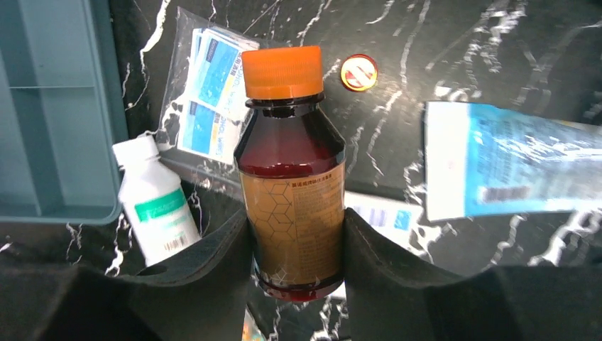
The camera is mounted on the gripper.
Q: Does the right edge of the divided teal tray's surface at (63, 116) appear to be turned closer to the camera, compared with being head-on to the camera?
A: yep
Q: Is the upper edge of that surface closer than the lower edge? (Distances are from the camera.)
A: yep
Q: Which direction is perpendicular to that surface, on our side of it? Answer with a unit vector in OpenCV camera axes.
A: (-0.11, 0.24, -0.96)
